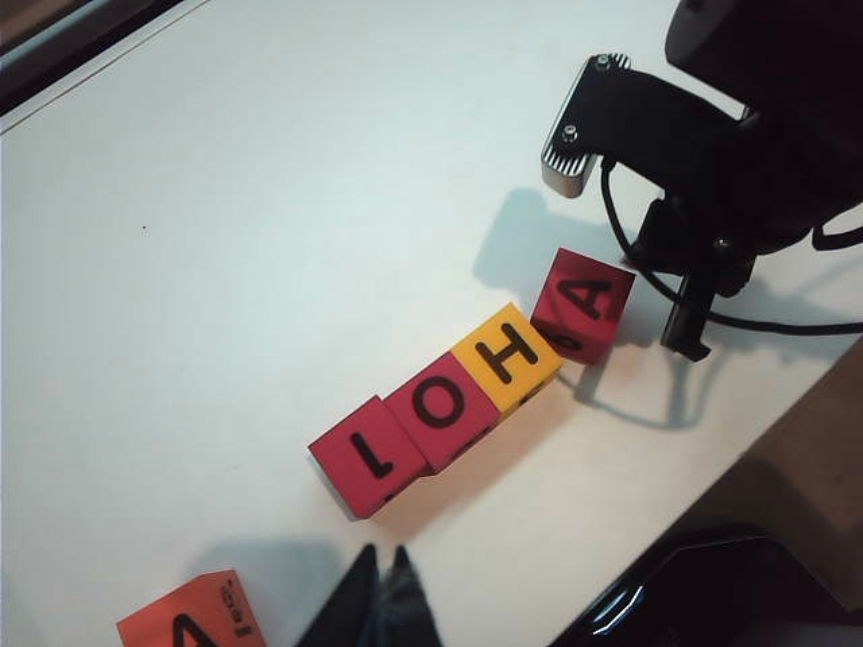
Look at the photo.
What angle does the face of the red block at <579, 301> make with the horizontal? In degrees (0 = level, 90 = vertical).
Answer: 2 degrees
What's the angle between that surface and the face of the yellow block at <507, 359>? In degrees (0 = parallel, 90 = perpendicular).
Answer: 3 degrees
